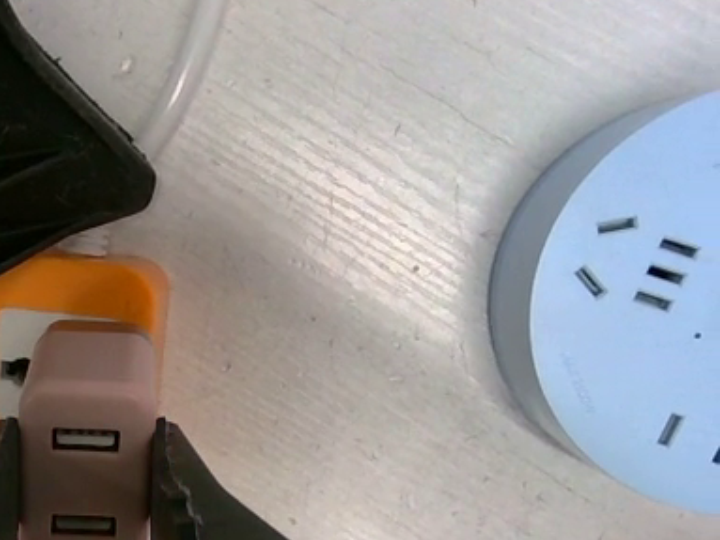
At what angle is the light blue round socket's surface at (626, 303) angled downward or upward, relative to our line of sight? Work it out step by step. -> Normal (right, down, forward): [0.13, 0.05, -0.99]
Result: 7° down
